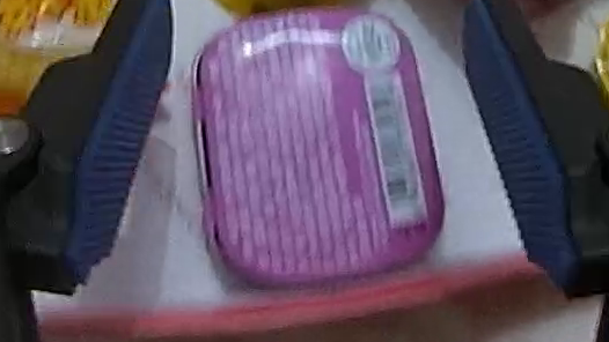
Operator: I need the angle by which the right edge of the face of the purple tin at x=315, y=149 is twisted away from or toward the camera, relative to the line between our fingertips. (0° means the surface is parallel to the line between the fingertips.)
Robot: away by 6°
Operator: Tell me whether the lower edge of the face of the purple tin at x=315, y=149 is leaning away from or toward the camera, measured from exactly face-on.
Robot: toward
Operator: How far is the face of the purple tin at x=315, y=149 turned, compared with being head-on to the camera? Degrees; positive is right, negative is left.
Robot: 7
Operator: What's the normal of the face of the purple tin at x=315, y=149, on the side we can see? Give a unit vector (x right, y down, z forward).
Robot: [0.11, -0.11, -0.99]
